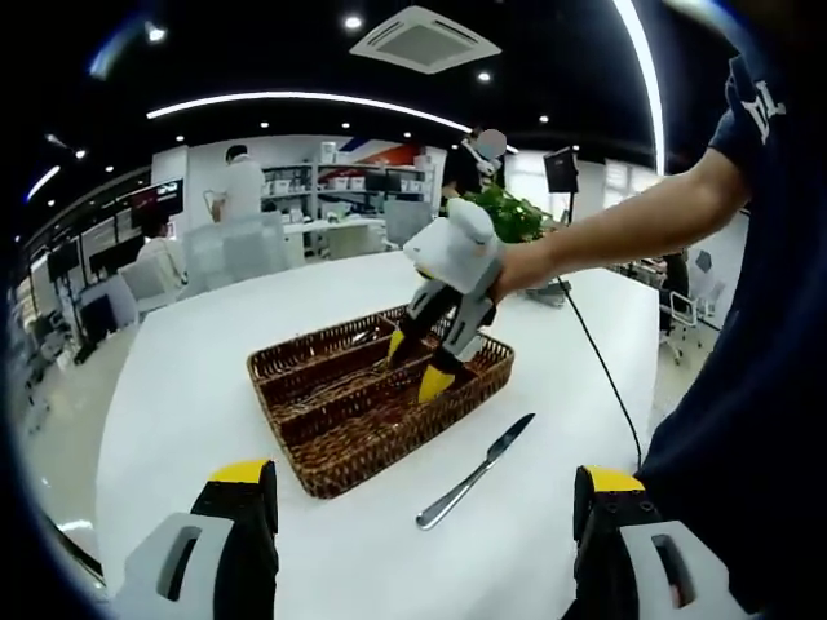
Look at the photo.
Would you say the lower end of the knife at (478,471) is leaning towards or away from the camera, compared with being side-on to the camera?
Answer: towards
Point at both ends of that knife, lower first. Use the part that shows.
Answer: (421,527) and (530,410)
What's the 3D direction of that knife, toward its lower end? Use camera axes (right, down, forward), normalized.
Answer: [-0.70, 0.24, -0.67]
